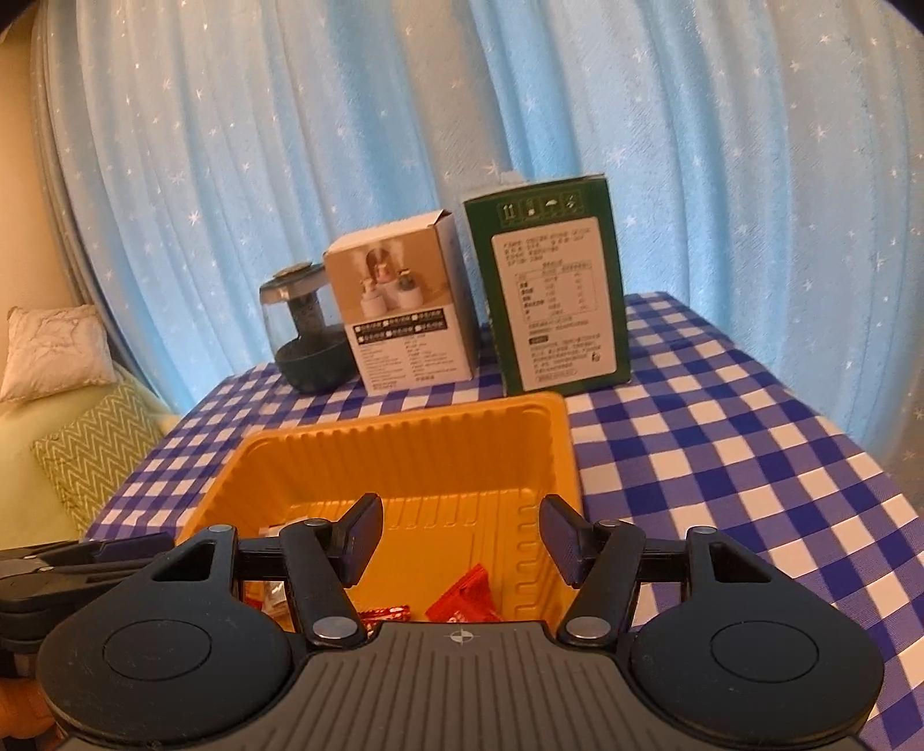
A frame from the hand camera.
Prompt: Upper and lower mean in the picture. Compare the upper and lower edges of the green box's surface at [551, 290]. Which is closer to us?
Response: Upper

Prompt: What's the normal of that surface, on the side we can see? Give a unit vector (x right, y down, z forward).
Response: (0.00, 0.43, -0.90)

